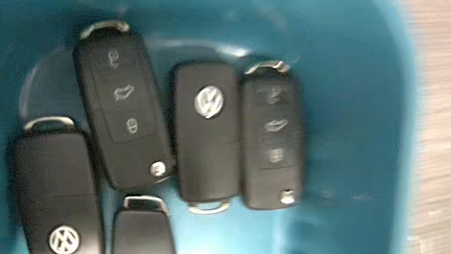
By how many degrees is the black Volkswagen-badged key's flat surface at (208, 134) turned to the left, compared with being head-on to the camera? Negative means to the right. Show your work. Normal (right, down, forward): x=0.36, y=-0.03, z=-0.93
Result: -18
